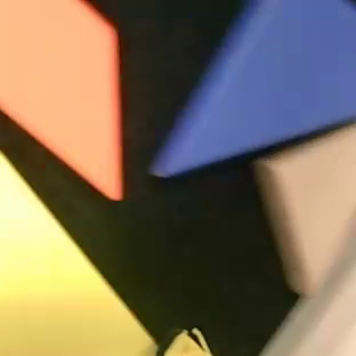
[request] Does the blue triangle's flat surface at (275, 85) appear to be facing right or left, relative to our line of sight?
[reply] right
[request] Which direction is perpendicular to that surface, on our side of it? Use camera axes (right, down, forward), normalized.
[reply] [0.38, 0.16, -0.91]
